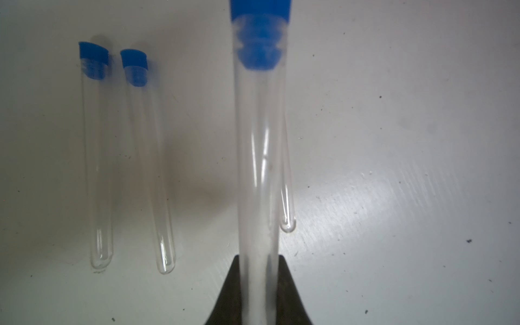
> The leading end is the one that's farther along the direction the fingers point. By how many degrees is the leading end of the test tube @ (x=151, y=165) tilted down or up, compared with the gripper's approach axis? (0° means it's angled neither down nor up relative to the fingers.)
69° up.
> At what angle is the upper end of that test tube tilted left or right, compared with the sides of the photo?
9° left.
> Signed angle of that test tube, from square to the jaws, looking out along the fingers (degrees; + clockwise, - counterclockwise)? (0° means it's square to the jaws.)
-7
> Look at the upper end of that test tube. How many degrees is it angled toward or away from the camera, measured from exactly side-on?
3° toward.
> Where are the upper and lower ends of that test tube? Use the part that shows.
(x=132, y=49) and (x=169, y=272)
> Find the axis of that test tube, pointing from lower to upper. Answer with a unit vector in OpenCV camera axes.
x=-0.11, y=-0.99, z=-0.11
